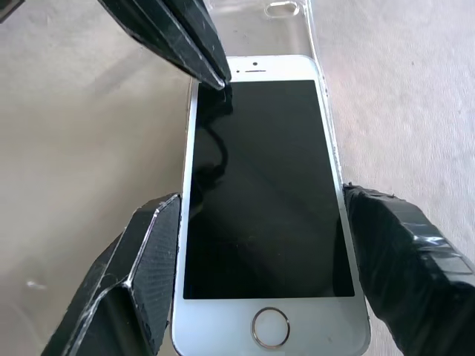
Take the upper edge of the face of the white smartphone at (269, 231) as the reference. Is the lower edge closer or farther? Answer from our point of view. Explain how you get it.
Normal (right, down, forward): (-0.05, -0.48, -0.87)
Result: closer
